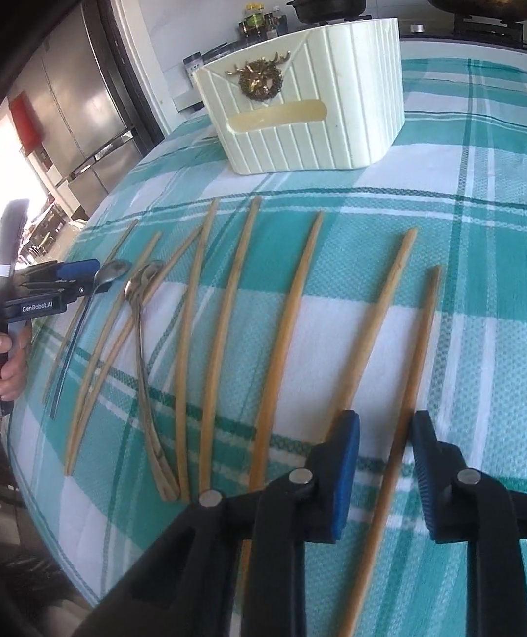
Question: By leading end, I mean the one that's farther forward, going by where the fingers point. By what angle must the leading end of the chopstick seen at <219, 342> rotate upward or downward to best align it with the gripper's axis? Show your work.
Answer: Ends: upper <259, 197>; lower <205, 493>
Axis, lower to upper (right, down, forward): (0.13, -0.86, 0.50)
Fingers: (0.38, -0.19, 0.90)
Result: Turn it 48 degrees down

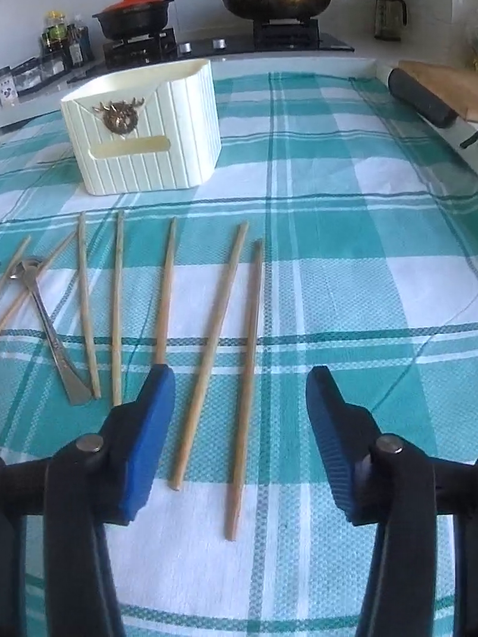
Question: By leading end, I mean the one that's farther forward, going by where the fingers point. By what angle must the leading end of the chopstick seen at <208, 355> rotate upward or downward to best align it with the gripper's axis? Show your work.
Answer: Ends: upper <243, 220>; lower <175, 489>
Axis, lower to upper (right, down, forward): (0.16, -0.76, 0.63)
Fingers: (0.00, -0.37, 0.93)
Result: Turn it 29 degrees down

